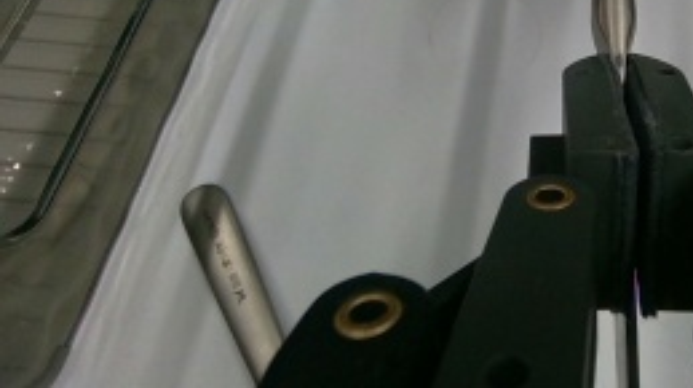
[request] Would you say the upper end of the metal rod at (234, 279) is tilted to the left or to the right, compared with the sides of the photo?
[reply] Left
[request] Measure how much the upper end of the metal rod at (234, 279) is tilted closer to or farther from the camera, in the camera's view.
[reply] Farther by 18 degrees
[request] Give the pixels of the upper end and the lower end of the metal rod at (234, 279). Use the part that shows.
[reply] (195, 188) and (273, 372)
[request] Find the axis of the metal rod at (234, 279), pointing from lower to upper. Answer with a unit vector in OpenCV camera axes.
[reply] (-0.44, -0.83, 0.34)
